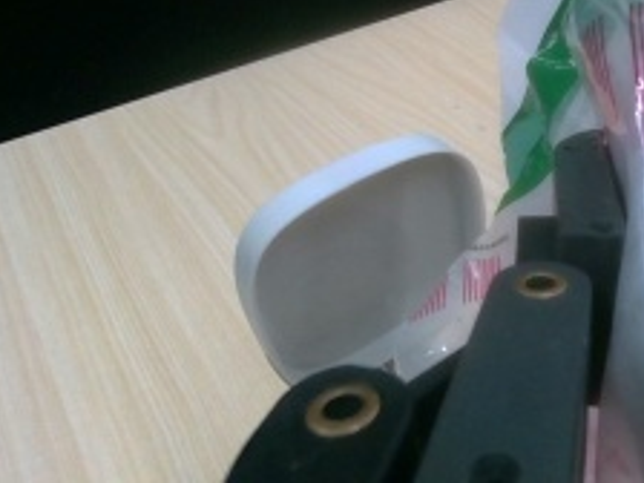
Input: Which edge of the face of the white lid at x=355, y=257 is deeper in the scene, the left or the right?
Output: Right.
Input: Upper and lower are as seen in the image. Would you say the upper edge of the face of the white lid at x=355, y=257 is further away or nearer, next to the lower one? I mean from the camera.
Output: Nearer.
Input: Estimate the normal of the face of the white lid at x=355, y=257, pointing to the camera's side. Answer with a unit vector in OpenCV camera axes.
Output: (0.49, 0.61, -0.62)
